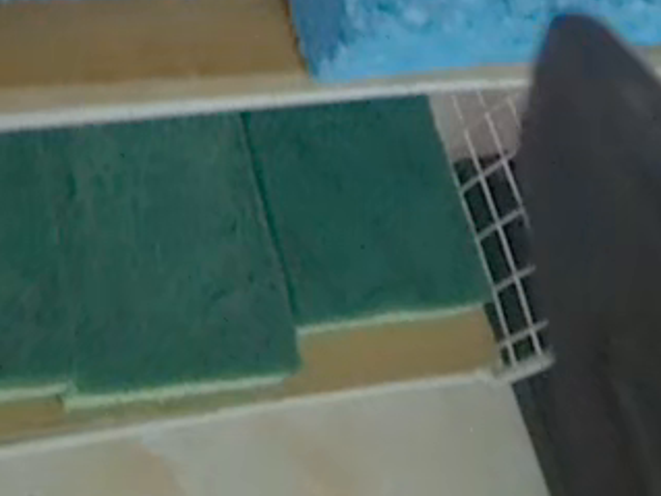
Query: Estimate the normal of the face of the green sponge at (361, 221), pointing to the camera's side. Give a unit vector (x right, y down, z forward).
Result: [0.49, -0.28, -0.83]
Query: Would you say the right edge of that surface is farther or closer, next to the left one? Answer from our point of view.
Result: Farther
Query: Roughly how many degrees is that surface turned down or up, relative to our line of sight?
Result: Up by 20 degrees
